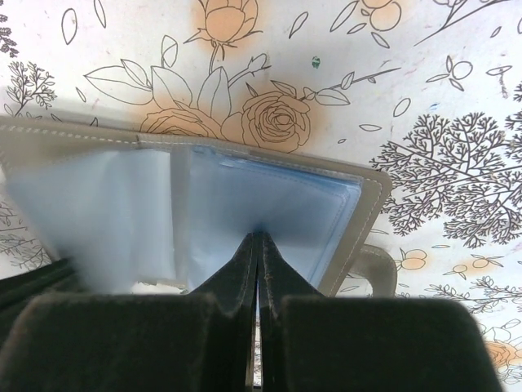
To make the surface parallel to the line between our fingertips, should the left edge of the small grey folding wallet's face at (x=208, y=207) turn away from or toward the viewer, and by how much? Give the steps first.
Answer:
Normal (right, down, forward): [-0.12, 0.59, -0.80]
Line between the fingertips: [1.00, 0.00, 0.00]
Result: turn it toward the viewer by 7 degrees
